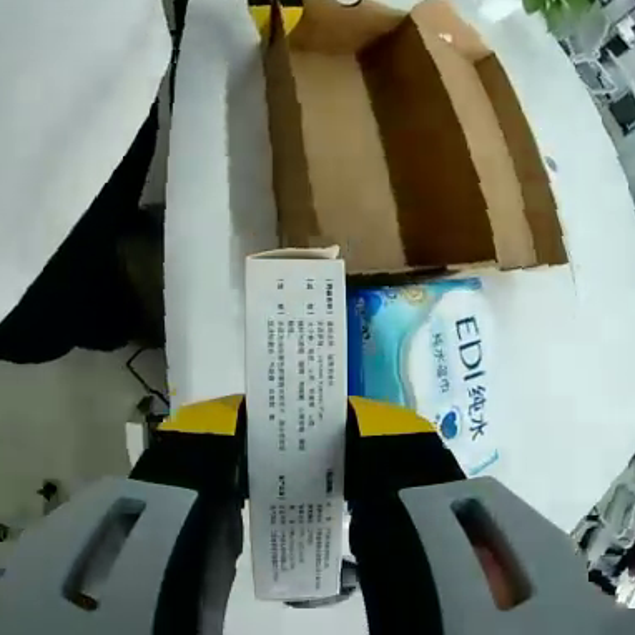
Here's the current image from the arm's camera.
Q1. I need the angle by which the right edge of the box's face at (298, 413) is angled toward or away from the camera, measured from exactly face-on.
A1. 4° away

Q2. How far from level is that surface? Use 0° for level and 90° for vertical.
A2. 15°

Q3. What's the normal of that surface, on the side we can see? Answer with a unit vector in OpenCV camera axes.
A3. (0.13, -0.03, -0.99)

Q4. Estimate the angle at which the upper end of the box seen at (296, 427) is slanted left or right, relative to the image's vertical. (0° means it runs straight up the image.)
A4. 0°

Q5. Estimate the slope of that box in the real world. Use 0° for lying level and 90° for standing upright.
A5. 3°

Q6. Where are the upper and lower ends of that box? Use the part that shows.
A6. (294, 250) and (296, 599)

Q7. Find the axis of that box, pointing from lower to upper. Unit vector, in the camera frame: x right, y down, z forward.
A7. (-0.02, -1.00, 0.02)

